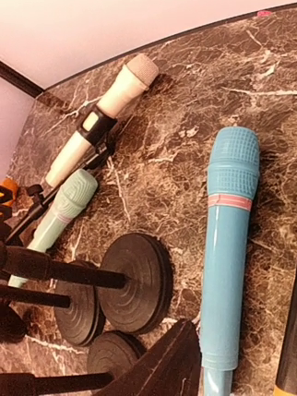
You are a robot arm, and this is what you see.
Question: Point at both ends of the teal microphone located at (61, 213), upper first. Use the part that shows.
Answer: (90, 174) and (34, 253)

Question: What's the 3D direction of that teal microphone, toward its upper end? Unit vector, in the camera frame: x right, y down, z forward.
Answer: (0.65, -0.71, -0.26)

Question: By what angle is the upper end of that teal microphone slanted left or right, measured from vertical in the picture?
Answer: right by 36°

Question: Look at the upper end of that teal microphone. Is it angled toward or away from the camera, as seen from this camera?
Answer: toward

